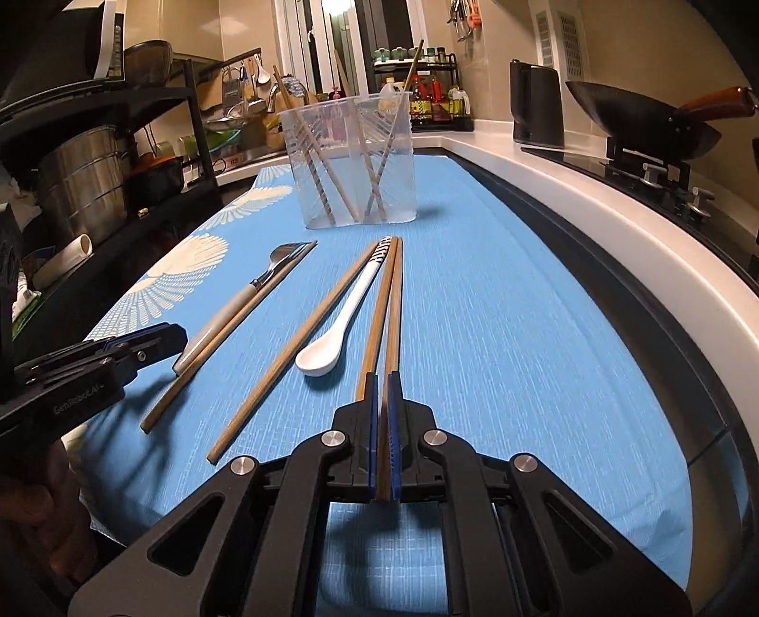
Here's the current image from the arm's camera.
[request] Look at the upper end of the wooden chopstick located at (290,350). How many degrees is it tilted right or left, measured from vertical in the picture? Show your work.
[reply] Ends: upper (377,242); lower (210,462)
Result: Right by 37 degrees
